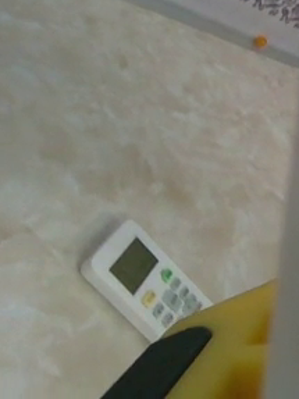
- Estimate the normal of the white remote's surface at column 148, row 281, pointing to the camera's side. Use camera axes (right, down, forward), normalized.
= [0.62, -0.38, -0.69]
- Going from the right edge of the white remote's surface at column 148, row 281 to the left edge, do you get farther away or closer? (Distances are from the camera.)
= closer
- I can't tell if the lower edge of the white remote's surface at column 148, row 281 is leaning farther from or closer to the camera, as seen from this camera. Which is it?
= closer
